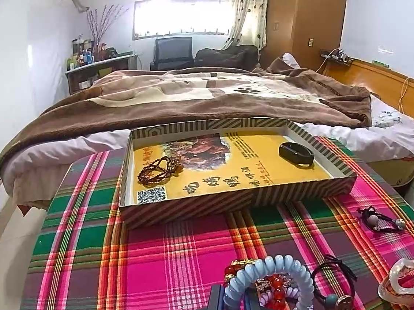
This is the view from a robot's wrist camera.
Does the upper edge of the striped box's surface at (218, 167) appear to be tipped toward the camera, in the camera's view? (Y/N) N
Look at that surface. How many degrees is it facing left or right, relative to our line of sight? 3 degrees right
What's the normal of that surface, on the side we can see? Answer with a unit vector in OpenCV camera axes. x=0.00, y=-0.88, z=-0.47
